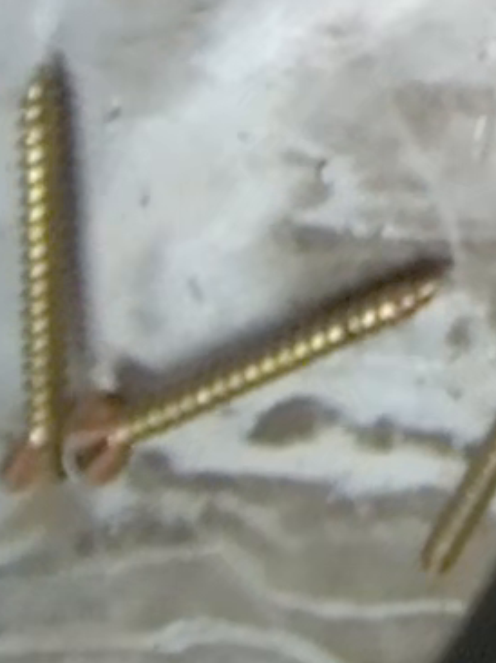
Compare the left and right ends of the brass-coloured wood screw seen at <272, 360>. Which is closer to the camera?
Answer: right
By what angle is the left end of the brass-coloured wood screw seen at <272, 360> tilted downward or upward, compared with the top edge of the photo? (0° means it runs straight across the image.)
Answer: down by 26°
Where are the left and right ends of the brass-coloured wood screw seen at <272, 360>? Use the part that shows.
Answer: <75, 456> and <442, 276>
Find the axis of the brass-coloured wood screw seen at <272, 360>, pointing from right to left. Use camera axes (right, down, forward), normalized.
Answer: x=-0.69, y=0.25, z=0.68
